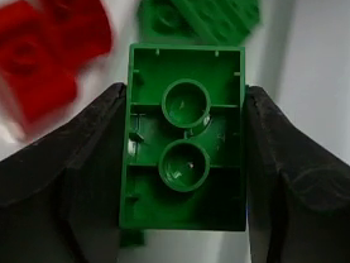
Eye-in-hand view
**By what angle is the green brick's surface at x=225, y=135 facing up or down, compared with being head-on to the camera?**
up by 6 degrees

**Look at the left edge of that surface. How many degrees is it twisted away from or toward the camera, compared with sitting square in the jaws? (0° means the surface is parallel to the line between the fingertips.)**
toward by 5 degrees

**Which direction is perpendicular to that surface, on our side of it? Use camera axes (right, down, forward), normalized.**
x=0.01, y=-0.11, z=-0.99

